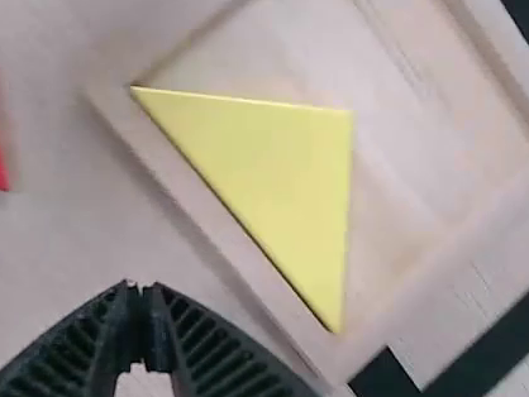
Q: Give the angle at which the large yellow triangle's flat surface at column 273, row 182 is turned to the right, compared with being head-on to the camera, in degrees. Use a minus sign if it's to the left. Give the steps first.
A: Normal (right, down, forward): [0.31, 0.01, -0.95]
Result: 19
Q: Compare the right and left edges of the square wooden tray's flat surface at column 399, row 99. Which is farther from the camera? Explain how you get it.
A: Normal (right, down, forward): [0.33, 0.01, -0.94]
Result: right
